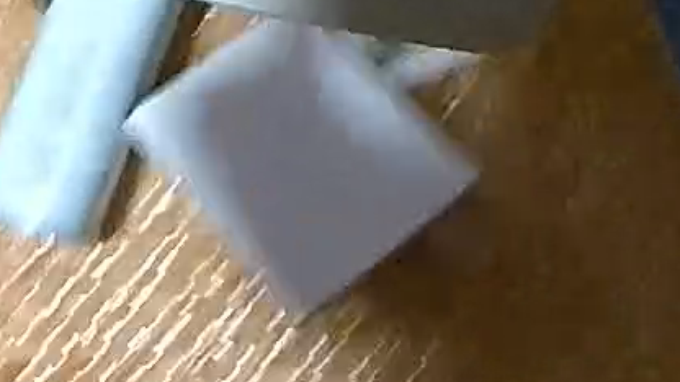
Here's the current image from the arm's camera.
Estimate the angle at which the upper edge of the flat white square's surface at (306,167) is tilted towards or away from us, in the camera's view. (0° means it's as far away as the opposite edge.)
Away by 8°.
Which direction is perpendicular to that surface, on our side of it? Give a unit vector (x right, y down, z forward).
x=-0.03, y=-0.11, z=-0.99
